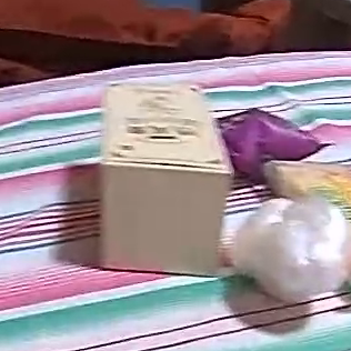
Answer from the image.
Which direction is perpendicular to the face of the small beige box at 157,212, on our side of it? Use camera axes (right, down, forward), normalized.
x=0.05, y=0.43, z=-0.90
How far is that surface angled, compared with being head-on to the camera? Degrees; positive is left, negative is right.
-2
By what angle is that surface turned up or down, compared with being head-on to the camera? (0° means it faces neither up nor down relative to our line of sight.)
Down by 28°
